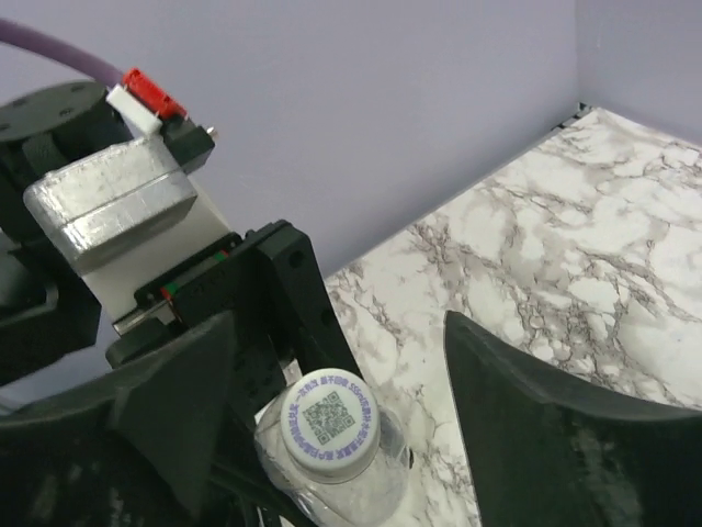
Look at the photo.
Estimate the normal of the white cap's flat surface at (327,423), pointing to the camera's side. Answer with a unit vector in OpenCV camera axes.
(0.00, -0.47, -0.88)

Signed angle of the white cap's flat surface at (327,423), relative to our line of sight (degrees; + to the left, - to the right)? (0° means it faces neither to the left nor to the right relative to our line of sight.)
3

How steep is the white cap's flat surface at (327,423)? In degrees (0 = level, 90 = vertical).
26°

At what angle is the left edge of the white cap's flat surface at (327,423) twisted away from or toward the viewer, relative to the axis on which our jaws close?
toward by 1°

